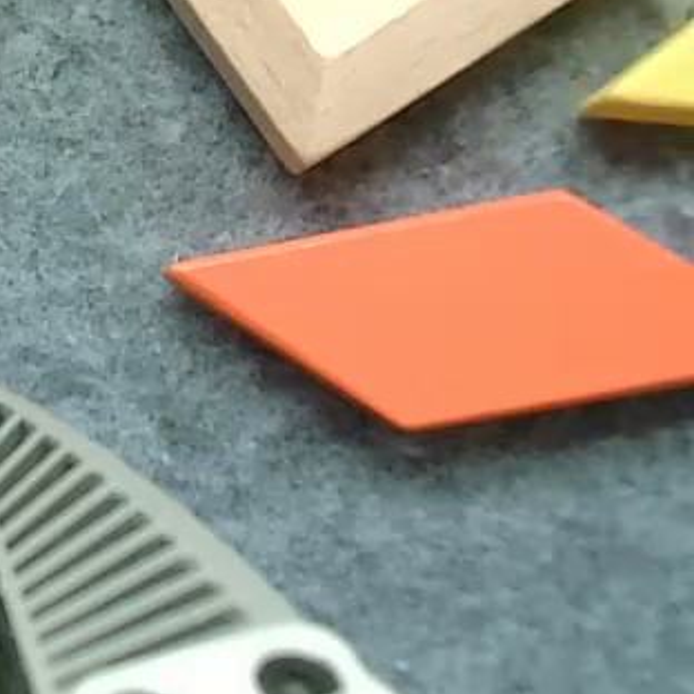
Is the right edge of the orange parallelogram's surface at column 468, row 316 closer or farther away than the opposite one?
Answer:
Farther away.
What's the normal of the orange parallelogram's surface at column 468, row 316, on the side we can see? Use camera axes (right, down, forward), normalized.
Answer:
x=0.19, y=0.01, z=-0.98
